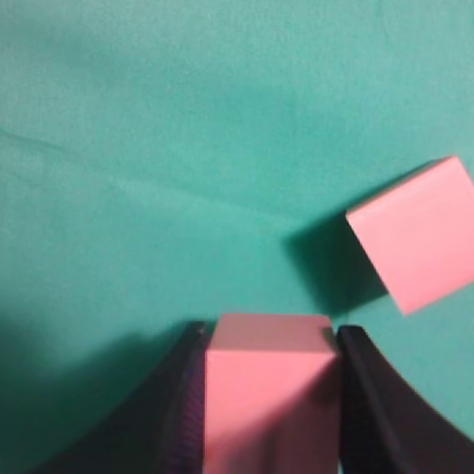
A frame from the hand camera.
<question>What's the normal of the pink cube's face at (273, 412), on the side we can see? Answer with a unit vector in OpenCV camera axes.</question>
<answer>[-0.13, 0.13, -0.98]</answer>
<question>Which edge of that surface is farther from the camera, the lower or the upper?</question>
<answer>lower</answer>
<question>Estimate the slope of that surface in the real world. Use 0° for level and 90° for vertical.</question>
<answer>7 deg</answer>
